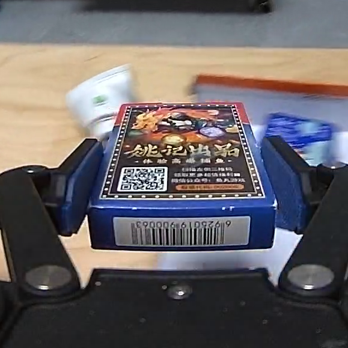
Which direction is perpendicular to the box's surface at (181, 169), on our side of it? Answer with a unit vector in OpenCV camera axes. (-0.01, -0.84, -0.54)
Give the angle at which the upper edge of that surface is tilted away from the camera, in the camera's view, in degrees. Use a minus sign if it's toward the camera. 58
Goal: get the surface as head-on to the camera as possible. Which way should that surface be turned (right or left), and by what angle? 0°
